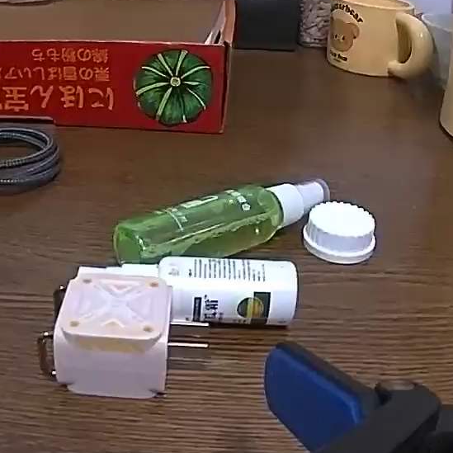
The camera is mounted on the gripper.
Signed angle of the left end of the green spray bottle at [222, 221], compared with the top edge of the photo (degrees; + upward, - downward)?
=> -15
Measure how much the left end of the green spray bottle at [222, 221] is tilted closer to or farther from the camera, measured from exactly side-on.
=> 35 degrees closer
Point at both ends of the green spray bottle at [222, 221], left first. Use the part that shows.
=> [114, 249] and [329, 192]
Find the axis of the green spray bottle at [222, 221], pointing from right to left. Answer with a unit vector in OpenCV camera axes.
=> x=-0.80, y=0.21, z=-0.55
